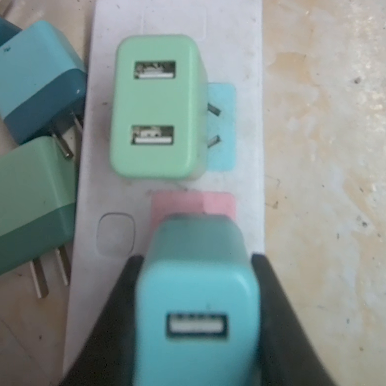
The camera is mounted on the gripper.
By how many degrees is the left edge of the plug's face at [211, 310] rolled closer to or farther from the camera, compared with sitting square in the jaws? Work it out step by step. Normal (right, down, forward): x=0.00, y=0.22, z=-0.97
Line between the fingertips: x=1.00, y=-0.01, z=0.00
Result: 0°.
